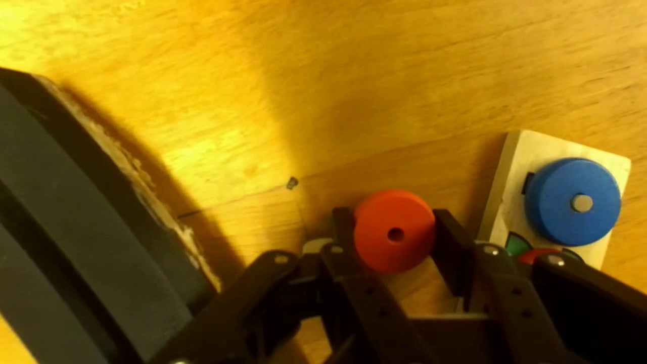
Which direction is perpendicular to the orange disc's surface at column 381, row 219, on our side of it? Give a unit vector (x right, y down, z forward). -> x=0.01, y=0.18, z=-0.98
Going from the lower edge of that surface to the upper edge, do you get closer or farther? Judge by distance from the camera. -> Closer
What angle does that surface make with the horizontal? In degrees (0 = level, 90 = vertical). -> 6 degrees
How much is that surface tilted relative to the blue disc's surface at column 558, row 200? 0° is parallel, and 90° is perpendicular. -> 8 degrees
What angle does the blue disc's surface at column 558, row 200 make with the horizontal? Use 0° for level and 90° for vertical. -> 3 degrees
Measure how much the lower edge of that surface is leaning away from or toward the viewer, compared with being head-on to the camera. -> Away from the viewer by 5 degrees
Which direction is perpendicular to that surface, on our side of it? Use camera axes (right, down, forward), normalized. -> x=0.01, y=0.03, z=-1.00
